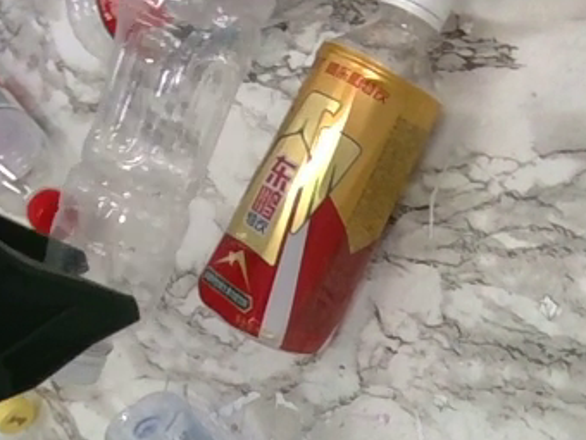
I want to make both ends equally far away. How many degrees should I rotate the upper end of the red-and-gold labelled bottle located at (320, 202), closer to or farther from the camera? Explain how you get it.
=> Ends: upper (387, 51); lower (259, 340)
Axis, lower to upper (right, down, forward): x=0.41, y=-0.91, z=-0.08
Result: Turn it farther from the camera by 3 degrees
